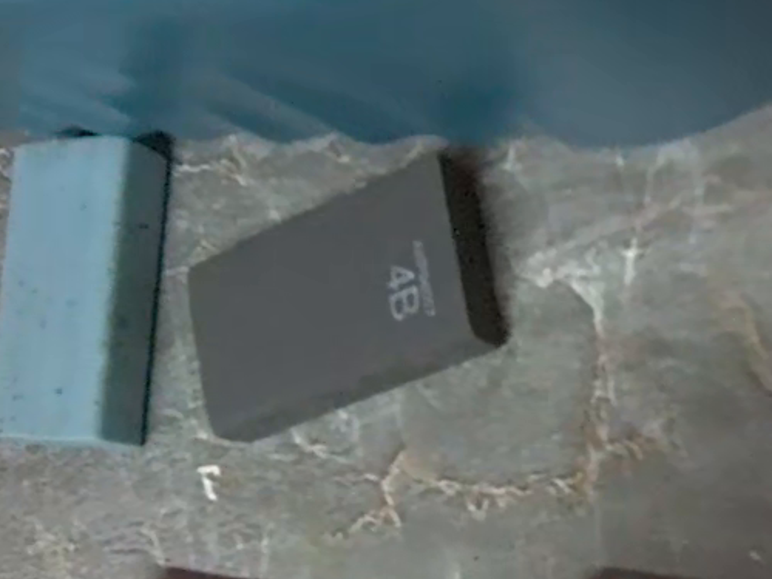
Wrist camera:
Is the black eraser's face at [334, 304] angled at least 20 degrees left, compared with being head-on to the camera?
Yes.
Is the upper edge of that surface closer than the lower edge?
No.
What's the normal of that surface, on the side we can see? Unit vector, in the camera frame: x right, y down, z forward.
(-0.58, -0.21, -0.79)
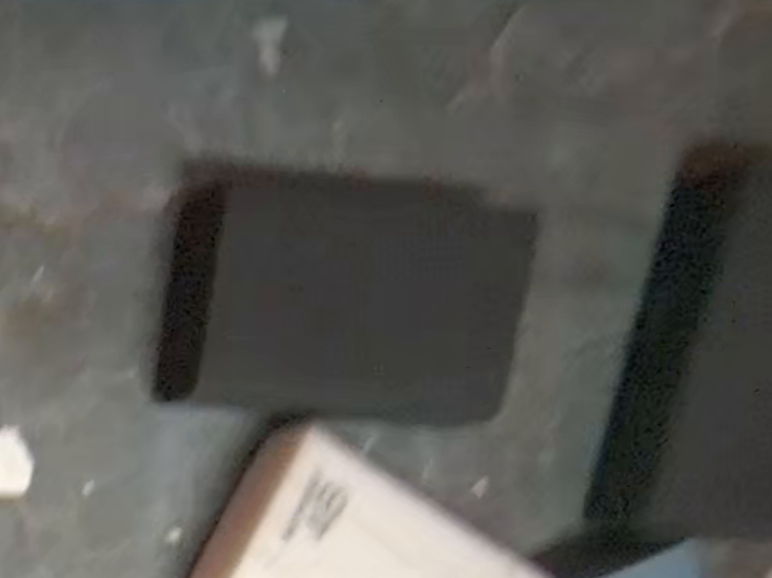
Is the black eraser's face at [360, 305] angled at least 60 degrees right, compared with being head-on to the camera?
No.
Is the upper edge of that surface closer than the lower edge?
No.
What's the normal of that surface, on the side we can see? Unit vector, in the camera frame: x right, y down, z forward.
(0.65, -0.15, -0.74)
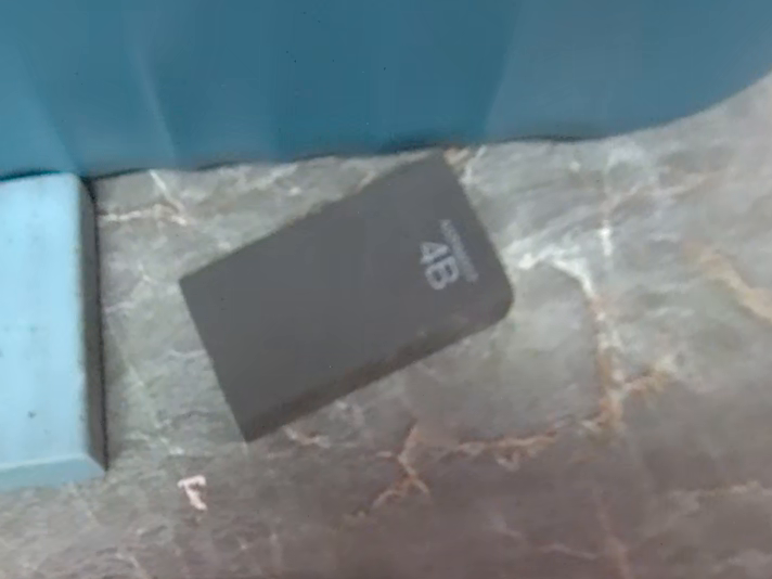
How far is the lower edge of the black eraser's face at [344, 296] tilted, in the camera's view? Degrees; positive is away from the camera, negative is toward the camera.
-27
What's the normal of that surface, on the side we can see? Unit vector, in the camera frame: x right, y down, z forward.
(0.03, -0.45, -0.89)
